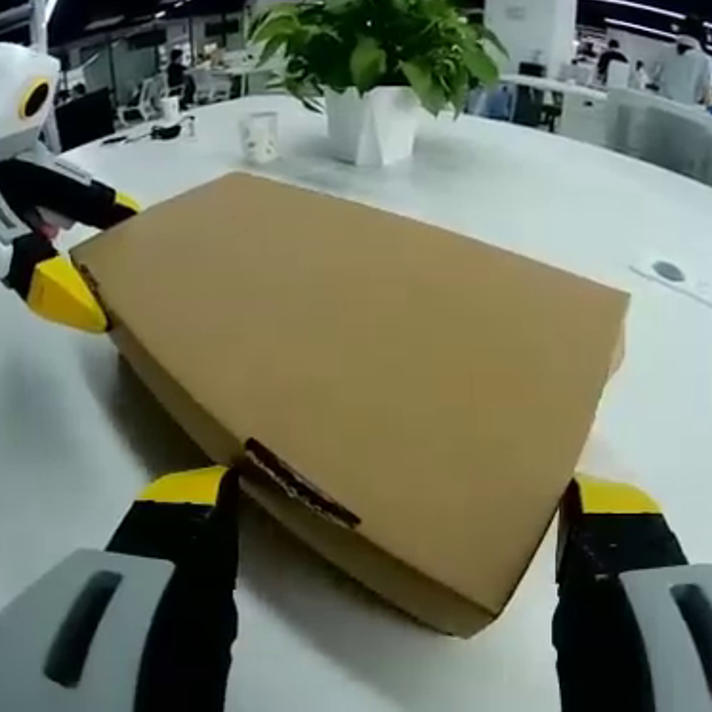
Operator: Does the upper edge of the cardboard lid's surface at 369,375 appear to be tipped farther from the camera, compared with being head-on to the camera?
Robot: Yes
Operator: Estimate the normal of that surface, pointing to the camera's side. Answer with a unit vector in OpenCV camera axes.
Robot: x=-0.05, y=-0.71, z=-0.70
